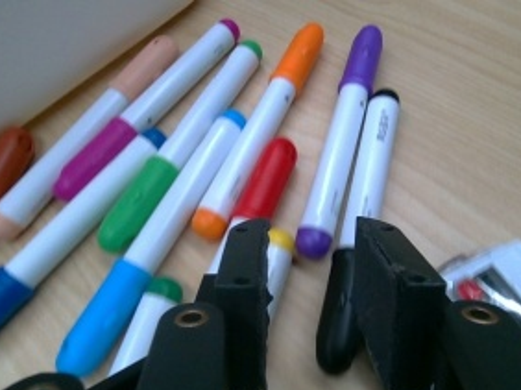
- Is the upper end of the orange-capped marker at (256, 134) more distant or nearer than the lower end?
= More distant
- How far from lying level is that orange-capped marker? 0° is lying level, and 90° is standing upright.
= 1°
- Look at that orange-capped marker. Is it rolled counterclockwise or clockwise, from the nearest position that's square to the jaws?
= Clockwise
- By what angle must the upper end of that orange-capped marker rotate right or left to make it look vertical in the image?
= Turn it left by 29°
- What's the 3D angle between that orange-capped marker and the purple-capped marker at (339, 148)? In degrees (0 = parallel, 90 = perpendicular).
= 8°
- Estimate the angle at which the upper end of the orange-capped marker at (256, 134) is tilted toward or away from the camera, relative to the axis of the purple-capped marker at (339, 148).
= Toward the camera by 3°
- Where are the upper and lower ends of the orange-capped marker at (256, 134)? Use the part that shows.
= (318, 24) and (200, 235)
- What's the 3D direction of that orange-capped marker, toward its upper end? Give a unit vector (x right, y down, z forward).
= (0.42, -0.81, 0.42)
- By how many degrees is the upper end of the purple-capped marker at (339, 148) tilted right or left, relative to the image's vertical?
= Right by 15°
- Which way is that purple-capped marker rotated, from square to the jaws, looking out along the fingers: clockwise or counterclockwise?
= Clockwise
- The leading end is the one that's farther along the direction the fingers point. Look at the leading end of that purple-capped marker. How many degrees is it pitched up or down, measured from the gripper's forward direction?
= Up by 47°
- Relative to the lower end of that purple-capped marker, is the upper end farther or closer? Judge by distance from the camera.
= Farther
